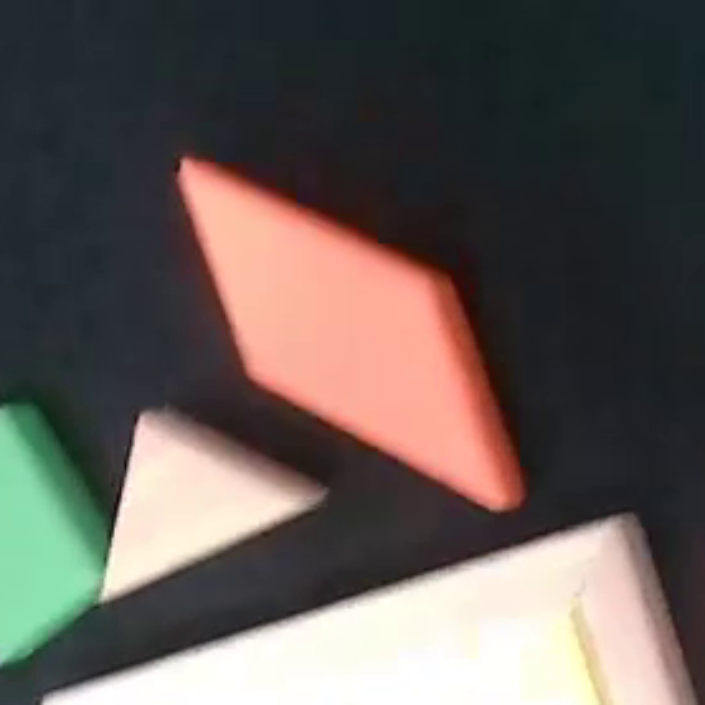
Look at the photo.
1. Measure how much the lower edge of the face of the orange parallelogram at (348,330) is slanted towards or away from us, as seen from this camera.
2° away
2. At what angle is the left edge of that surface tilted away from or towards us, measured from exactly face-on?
31° away
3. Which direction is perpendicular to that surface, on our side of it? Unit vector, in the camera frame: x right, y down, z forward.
[-0.52, 0.04, -0.86]
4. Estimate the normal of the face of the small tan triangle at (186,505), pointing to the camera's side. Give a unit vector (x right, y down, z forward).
[-0.51, 0.02, -0.86]
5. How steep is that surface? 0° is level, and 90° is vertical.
1°
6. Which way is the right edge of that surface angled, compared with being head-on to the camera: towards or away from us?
Towards
